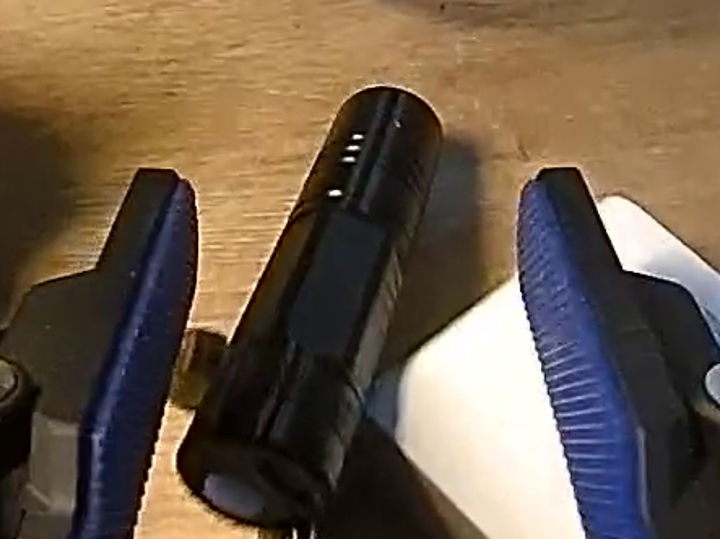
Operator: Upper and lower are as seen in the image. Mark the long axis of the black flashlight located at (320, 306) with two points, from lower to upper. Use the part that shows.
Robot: (237, 521) and (400, 89)
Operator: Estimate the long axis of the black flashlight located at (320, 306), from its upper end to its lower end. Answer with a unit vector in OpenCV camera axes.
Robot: x=-0.22, y=0.66, z=-0.72
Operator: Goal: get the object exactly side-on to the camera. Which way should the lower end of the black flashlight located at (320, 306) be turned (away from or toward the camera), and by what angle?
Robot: turn it 47 deg away from the camera
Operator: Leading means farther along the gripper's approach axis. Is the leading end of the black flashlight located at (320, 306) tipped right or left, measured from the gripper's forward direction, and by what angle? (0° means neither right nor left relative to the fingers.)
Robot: 13 deg right
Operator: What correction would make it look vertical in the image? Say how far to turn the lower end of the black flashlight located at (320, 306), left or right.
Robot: turn it 21 deg right
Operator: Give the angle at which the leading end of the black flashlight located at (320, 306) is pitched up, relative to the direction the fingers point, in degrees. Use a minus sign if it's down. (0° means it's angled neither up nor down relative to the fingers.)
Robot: 8
